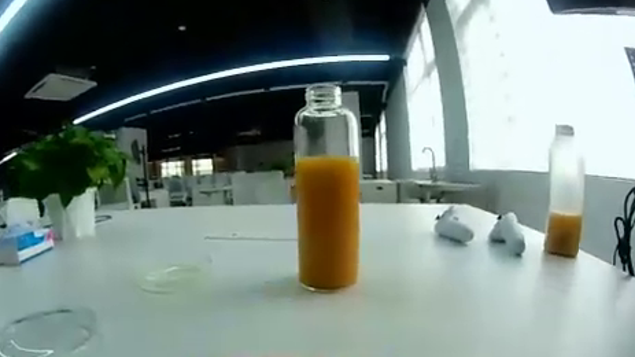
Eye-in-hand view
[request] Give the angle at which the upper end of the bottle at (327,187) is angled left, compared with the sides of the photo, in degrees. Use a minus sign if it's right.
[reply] 1
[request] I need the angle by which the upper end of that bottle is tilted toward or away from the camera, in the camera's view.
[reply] toward by 2 degrees
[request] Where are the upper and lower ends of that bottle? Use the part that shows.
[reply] (322,84) and (327,290)
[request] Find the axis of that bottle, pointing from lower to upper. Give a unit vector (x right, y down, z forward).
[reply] [-0.02, -1.00, 0.00]
